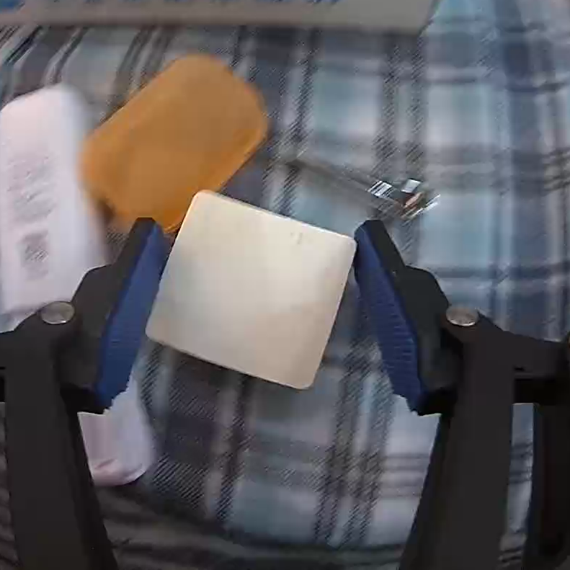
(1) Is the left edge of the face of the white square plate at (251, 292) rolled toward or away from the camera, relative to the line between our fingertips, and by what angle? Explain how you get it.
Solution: Normal (right, down, forward): (-0.01, -0.07, -1.00)
Line between the fingertips: (1.00, -0.01, 0.07)
Result: away by 5°
